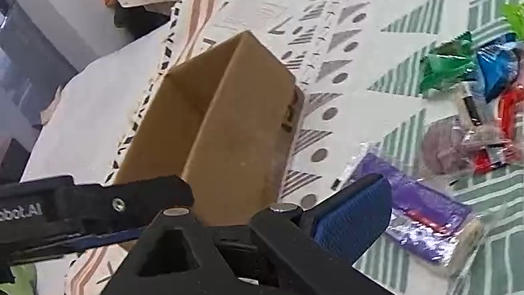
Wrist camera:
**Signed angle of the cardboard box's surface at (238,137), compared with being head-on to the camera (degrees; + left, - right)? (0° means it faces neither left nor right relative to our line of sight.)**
-39

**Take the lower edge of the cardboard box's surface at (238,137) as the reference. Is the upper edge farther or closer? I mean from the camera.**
Farther

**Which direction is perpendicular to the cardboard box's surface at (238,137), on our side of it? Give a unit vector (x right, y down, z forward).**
[0.64, -0.27, -0.72]

